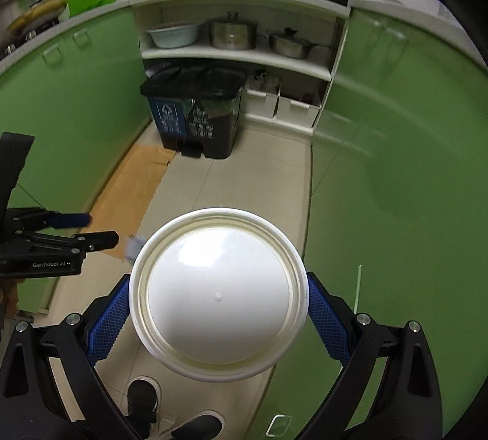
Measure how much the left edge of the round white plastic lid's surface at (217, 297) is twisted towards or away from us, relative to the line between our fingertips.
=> Away by 1 deg.
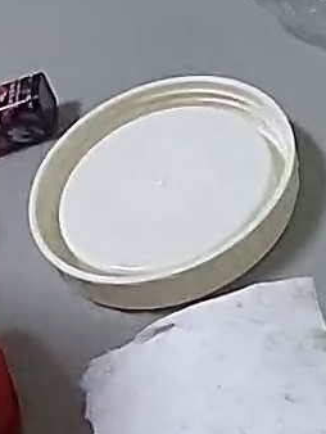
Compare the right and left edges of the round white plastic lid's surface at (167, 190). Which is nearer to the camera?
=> Right.
